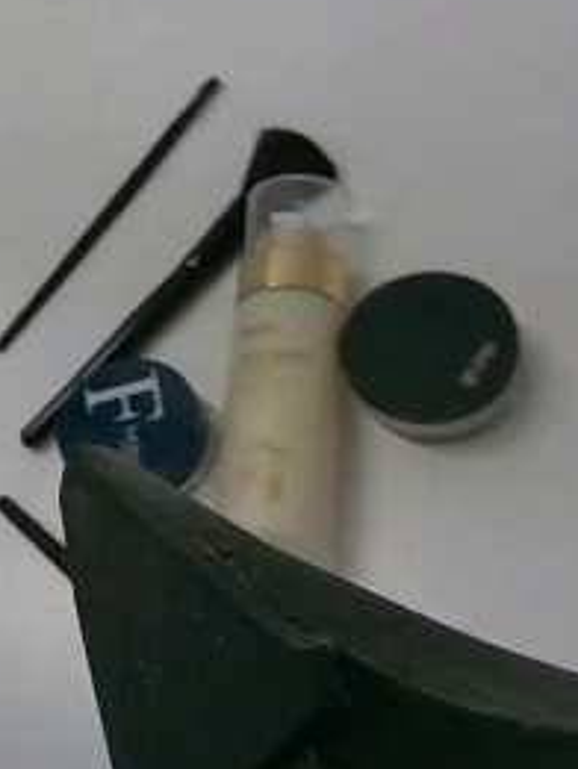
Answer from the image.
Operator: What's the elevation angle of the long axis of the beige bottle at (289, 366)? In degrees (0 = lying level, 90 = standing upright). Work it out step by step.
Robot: Ends: lower (281, 559); upper (296, 175)
Axis, upper to lower (right, down, forward): [-0.04, 0.89, -0.44]
Up: [-0.23, -0.42, -0.88]
Result: 1°
